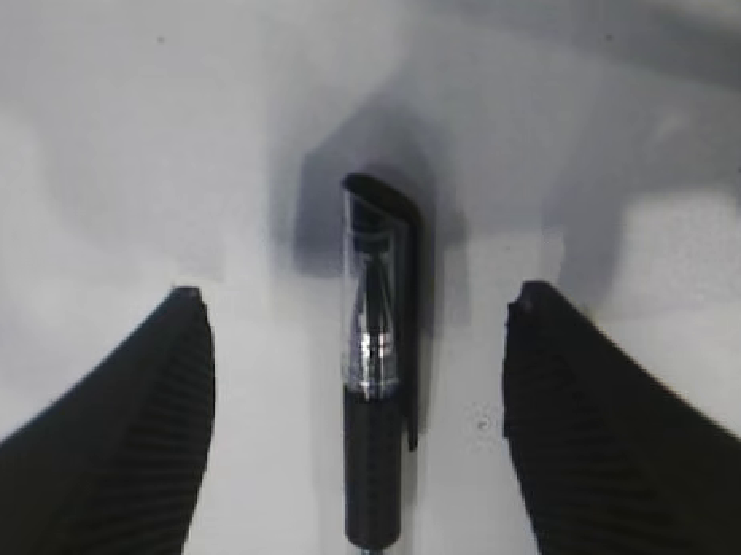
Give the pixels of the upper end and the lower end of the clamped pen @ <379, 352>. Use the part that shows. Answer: <385, 176> and <373, 552>
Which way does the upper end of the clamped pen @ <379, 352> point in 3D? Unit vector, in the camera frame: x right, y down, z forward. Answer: x=0.03, y=-0.91, z=-0.40
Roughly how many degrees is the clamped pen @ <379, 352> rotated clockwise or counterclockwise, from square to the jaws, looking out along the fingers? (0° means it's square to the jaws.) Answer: 1° clockwise
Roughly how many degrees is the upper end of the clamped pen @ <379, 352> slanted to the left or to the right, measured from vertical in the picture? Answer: 2° to the right
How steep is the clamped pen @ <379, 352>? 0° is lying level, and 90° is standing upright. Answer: 2°
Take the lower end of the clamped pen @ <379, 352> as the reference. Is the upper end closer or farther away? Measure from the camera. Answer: closer
